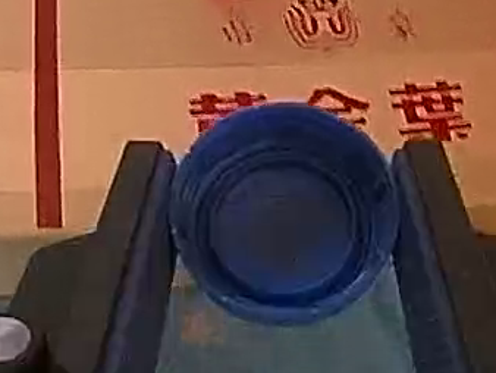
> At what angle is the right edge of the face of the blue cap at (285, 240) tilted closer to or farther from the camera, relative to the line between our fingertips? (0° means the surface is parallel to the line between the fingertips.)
4 degrees farther from the camera
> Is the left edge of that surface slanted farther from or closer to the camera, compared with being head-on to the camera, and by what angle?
4 degrees closer to the camera
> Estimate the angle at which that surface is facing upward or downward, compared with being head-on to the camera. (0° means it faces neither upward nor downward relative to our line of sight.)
3 degrees upward
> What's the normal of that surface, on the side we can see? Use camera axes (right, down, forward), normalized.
[0.04, -0.11, -0.99]
